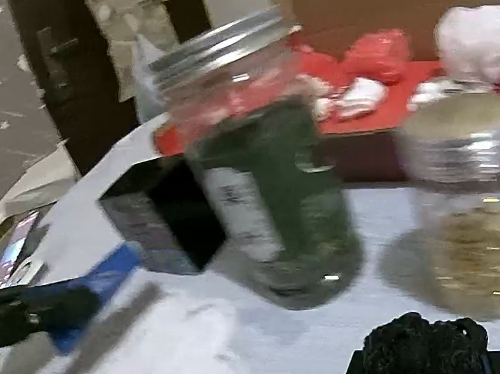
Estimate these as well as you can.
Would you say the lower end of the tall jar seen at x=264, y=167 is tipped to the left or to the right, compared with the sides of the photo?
To the right
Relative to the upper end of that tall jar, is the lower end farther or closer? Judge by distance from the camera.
Farther
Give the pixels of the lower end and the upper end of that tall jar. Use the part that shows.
x=326, y=300 and x=212, y=31
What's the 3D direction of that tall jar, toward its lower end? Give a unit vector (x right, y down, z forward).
x=0.41, y=0.85, z=0.34
